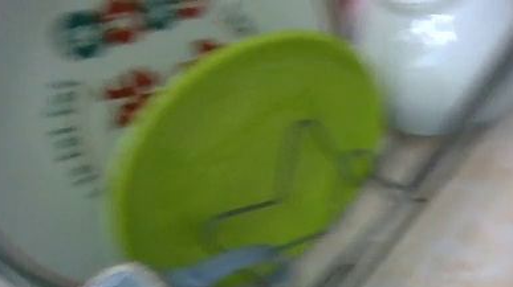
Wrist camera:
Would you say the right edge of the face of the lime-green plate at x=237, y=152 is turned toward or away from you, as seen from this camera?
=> Away from me
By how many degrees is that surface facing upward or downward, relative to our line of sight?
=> 20° downward
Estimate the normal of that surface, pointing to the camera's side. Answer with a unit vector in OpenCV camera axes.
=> [0.53, 0.28, -0.80]
